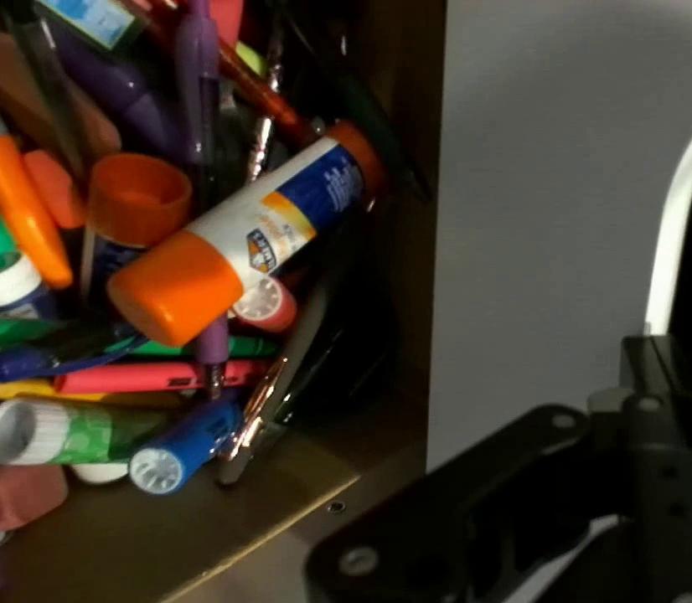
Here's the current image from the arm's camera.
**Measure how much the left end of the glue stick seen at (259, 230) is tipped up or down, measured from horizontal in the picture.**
36 degrees down

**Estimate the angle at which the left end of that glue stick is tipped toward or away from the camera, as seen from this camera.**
25 degrees toward the camera

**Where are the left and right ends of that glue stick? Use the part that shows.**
(131, 323) and (372, 148)

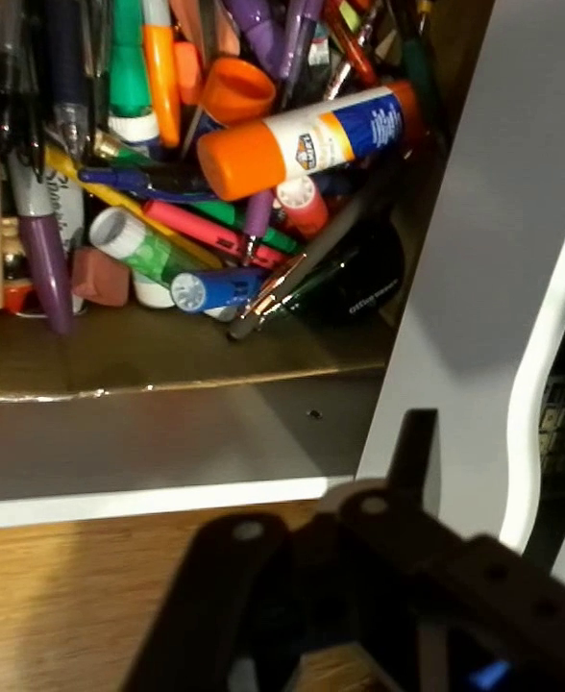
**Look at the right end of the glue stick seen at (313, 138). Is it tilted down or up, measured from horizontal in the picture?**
Up

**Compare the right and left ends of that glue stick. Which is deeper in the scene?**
The right end

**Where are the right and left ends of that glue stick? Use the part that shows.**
(417, 103) and (205, 175)

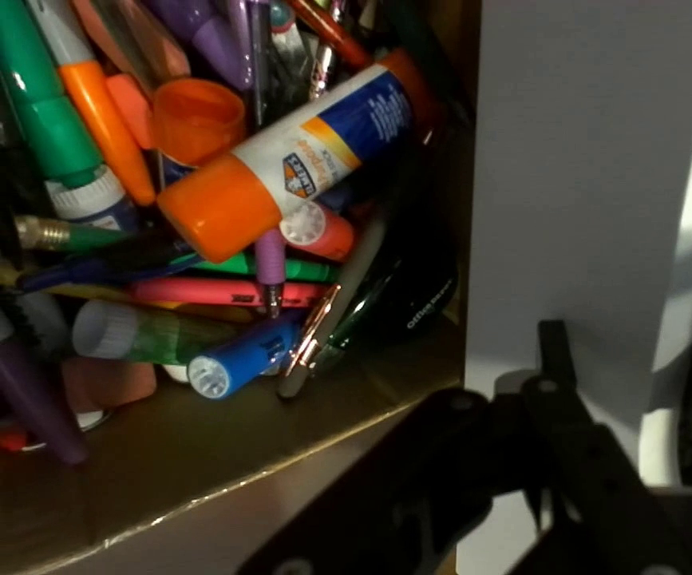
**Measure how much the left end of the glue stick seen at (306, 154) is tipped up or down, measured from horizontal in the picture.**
34 degrees down

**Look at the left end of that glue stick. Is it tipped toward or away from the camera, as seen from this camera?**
Toward the camera

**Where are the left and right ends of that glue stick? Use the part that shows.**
(182, 236) and (421, 77)

